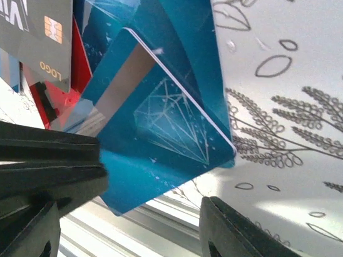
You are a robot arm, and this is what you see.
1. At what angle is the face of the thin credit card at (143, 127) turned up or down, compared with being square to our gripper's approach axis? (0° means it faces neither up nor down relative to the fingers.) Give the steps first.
Normal (right, down, forward): (-0.48, 0.44, -0.76)
Fingers: (-0.12, -0.47, 0.88)
Result: 4° down.
